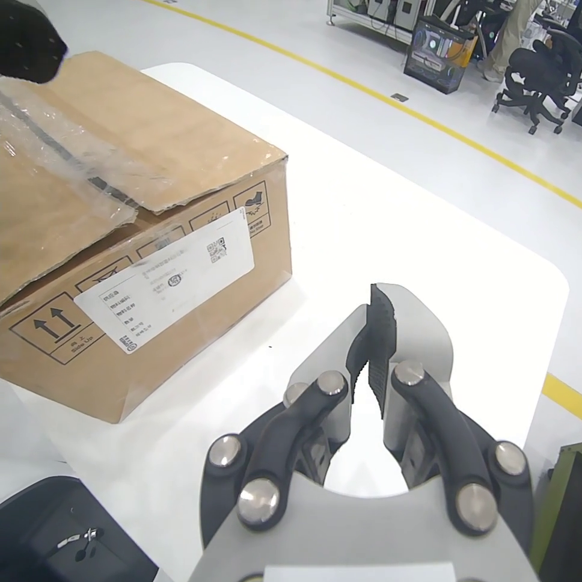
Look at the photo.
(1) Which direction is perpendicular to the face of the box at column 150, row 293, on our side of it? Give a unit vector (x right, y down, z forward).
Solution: [0.72, 0.54, -0.43]
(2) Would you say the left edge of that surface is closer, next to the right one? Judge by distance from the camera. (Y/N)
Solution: Y
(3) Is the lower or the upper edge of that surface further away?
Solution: the lower edge
